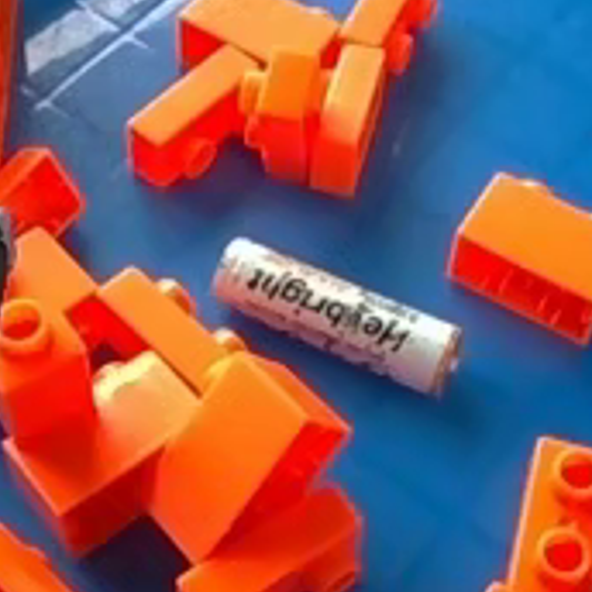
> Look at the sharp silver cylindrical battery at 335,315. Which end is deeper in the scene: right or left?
left
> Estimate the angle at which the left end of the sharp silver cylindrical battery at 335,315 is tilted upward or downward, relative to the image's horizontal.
up by 24°
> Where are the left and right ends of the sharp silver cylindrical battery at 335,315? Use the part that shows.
220,264 and 451,366
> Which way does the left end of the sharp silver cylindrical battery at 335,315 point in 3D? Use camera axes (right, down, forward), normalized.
(-0.89, -0.39, 0.24)
